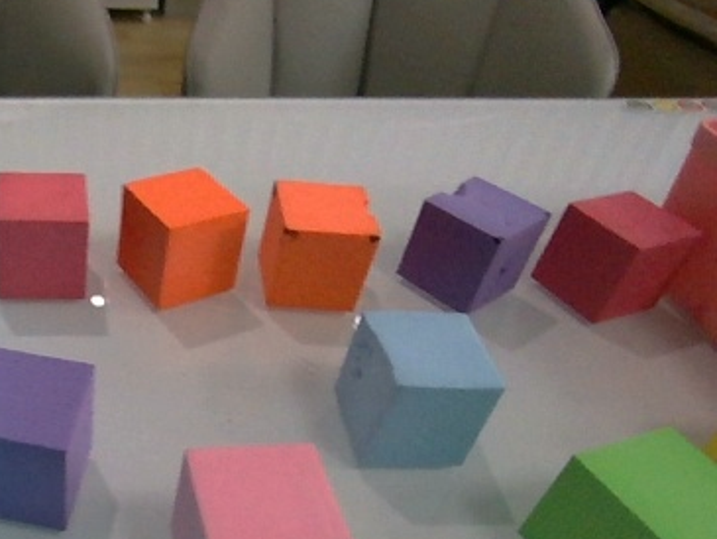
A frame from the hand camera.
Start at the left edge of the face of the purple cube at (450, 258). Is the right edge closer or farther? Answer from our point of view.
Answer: Closer
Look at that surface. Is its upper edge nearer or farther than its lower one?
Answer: Nearer
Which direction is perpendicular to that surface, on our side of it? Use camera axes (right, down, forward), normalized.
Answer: [-0.60, 0.31, -0.74]
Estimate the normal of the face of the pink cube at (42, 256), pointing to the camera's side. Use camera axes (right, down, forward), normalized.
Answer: [0.29, 0.59, -0.75]
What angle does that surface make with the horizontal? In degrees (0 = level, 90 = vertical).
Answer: 89°
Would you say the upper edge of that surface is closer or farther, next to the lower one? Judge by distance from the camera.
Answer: Closer
